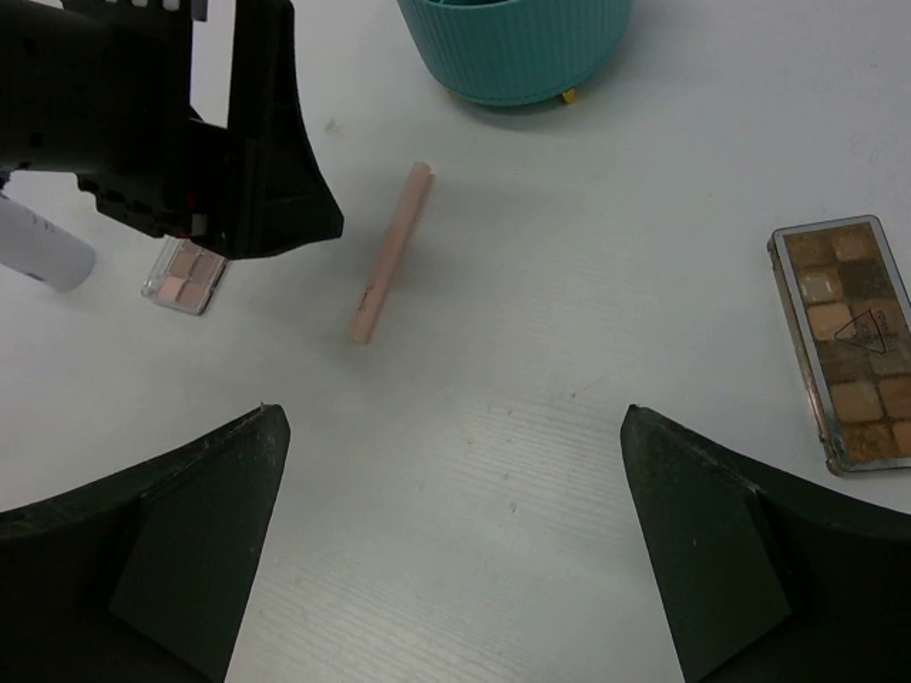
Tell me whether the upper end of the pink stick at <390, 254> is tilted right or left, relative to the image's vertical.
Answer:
right
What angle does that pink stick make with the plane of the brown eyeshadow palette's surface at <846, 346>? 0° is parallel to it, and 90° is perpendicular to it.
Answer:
1 degree
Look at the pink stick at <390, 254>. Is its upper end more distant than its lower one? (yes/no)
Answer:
yes
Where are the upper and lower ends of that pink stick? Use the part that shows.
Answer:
<425, 163> and <356, 342>
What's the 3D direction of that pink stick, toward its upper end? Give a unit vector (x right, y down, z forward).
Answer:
[0.30, -0.91, 0.27]
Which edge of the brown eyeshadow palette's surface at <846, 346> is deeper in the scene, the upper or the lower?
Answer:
the upper edge
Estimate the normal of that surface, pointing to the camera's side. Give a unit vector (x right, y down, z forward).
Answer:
[-0.24, -0.33, -0.91]
